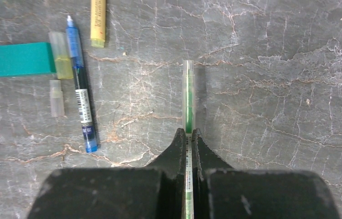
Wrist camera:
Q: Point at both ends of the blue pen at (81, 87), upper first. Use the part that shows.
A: (70, 15) and (92, 152)
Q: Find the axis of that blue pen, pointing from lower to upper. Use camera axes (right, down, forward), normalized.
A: (-0.12, -0.99, -0.08)
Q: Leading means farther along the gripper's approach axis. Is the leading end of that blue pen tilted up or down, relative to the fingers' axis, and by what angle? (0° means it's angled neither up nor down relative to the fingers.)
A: 45° up
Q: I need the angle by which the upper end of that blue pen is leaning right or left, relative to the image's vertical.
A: 9° left
